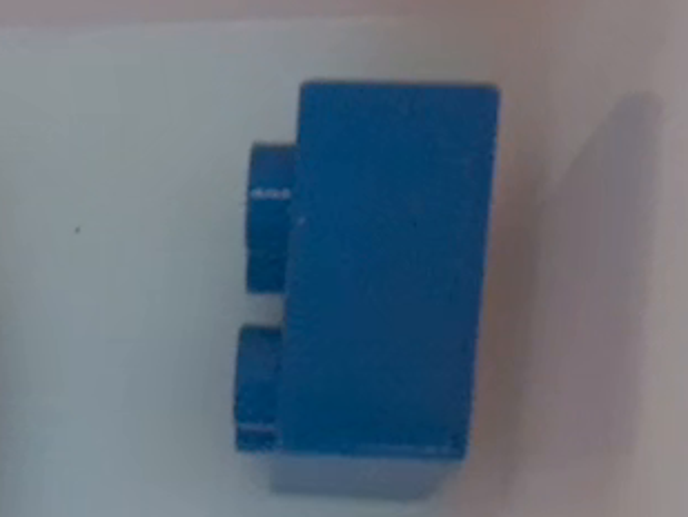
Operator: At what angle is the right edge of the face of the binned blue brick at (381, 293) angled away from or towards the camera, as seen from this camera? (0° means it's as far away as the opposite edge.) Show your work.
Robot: Normal (right, down, forward): [0.02, -0.24, -0.97]
Result: 3° away
